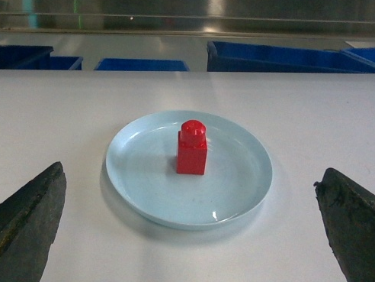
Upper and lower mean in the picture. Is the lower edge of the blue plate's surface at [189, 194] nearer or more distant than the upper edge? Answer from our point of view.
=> Nearer.
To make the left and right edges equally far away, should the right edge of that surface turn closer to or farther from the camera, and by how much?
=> Turn it closer to the camera by 4 degrees.
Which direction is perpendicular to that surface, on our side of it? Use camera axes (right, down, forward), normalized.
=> x=0.05, y=-0.77, z=-0.63
